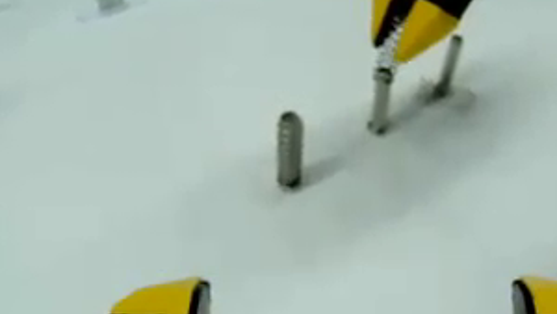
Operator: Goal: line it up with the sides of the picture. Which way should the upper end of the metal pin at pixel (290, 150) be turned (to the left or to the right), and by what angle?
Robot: Turn it 1° to the left.
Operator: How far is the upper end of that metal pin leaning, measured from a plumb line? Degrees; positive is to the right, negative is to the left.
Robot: 0
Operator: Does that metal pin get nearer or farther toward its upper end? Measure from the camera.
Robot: Nearer.
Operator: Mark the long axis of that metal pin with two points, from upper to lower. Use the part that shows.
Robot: (291, 112) and (289, 188)
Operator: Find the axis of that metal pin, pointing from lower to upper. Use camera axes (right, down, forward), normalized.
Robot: x=0.00, y=-0.71, z=-0.71
